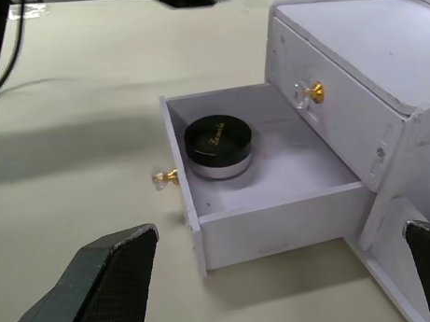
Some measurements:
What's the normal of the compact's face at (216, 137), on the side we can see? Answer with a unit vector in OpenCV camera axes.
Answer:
[-0.02, -0.71, -0.70]
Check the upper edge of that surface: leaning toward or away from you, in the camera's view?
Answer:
away
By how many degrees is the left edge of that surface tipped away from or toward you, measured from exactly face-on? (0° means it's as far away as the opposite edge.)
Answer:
away by 1 degree
